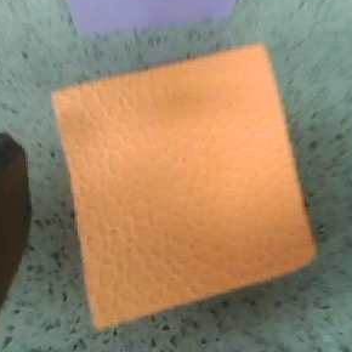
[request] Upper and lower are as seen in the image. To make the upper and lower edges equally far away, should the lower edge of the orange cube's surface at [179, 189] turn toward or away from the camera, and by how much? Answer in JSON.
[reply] {"turn": "away", "degrees": 6}
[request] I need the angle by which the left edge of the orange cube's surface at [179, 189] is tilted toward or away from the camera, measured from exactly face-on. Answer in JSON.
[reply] {"direction": "toward", "degrees": 1}
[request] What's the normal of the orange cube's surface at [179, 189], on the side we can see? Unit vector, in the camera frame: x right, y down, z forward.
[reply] [0.01, -0.12, -0.99]
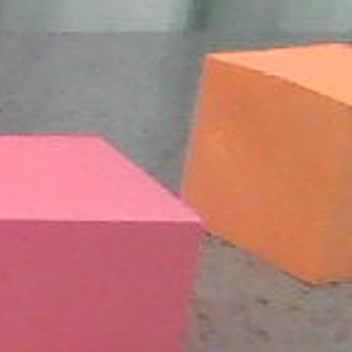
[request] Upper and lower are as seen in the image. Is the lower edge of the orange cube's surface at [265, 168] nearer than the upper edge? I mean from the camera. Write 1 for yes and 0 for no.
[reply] 0
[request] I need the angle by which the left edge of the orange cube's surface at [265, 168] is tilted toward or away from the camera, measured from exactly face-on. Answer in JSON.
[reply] {"direction": "away", "degrees": 45}
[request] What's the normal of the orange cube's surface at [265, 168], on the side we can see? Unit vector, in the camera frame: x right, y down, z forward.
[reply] [-0.74, 0.10, -0.66]
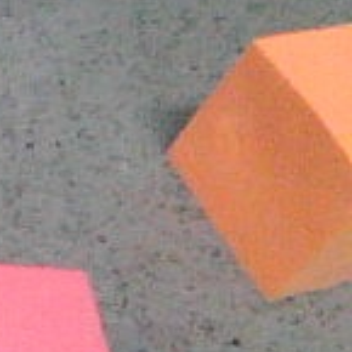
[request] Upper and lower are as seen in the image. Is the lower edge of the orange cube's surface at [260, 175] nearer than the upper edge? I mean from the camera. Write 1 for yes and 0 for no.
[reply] 0
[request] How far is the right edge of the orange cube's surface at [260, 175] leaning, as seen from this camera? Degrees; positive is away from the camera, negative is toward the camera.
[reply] -48
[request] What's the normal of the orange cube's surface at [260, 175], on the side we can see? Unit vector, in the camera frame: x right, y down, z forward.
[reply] [-0.77, 0.20, -0.61]
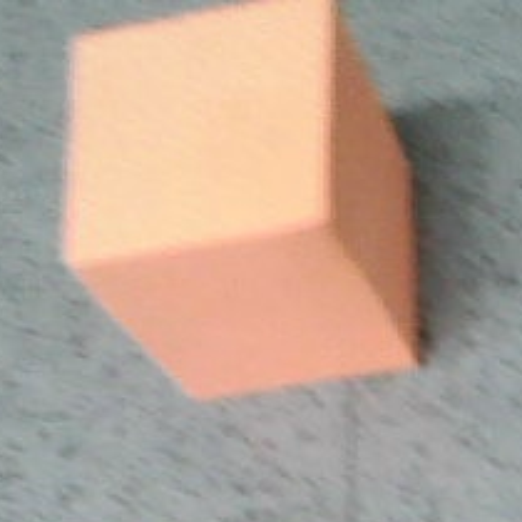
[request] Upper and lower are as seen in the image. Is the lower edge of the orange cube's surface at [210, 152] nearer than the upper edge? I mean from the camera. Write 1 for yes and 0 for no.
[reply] 1
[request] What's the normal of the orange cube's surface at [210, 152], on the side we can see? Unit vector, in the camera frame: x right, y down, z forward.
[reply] [-0.35, -0.55, -0.76]
